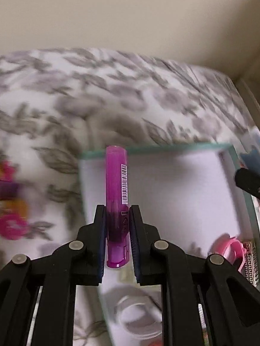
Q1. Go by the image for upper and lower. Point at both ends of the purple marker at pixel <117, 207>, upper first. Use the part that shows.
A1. <115, 146> and <118, 267>

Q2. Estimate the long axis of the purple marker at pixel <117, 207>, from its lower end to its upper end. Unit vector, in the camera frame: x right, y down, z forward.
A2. [-0.04, -0.99, 0.14]

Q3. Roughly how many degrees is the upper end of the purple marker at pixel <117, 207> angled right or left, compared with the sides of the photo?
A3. Left by 2°

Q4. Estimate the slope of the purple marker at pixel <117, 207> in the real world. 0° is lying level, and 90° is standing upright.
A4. 12°

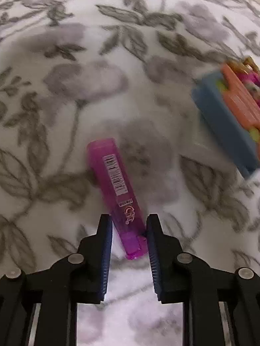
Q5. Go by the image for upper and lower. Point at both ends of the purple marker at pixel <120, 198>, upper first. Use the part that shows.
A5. <100, 138> and <140, 257>

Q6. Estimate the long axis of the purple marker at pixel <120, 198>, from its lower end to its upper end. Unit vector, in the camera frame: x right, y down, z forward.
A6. [-0.32, -0.95, 0.06]

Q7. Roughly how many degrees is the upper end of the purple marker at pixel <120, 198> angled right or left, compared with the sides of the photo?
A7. Left by 19°

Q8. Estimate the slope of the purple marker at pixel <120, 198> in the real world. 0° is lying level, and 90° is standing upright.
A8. 4°

